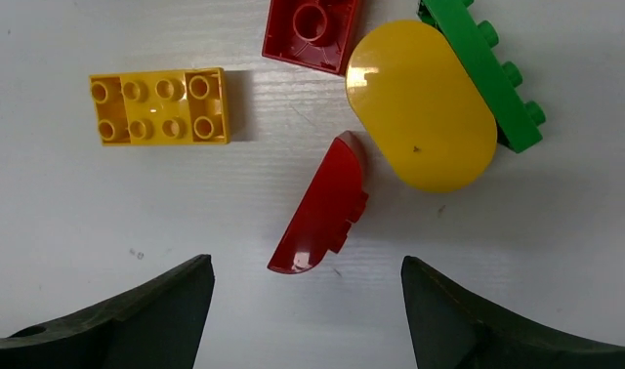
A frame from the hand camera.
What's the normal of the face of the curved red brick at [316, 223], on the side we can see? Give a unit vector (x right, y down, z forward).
x=-0.20, y=0.22, z=-0.95
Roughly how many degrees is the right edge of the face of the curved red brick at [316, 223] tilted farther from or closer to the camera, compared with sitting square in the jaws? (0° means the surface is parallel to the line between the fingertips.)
10 degrees closer to the camera.
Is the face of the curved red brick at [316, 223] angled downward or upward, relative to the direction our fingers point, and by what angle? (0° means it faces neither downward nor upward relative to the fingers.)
32 degrees upward.
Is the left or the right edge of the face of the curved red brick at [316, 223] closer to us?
The right edge.
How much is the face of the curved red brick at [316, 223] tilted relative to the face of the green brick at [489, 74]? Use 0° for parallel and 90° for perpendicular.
2 degrees.
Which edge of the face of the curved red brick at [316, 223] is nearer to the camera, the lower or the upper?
The upper edge.
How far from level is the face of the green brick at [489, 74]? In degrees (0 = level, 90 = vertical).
3 degrees.
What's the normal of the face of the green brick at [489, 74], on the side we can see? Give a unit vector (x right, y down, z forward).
x=-0.19, y=0.18, z=-0.97
